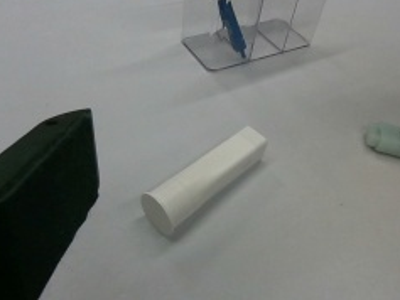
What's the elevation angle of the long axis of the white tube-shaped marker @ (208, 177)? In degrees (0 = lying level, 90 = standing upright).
2 degrees
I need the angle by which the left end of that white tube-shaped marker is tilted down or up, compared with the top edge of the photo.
38 degrees down
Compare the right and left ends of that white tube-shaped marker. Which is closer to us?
The left end
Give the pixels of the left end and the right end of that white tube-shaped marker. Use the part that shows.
(150, 221) and (262, 134)
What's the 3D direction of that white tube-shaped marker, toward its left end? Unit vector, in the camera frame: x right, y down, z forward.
(-0.69, 0.47, -0.55)
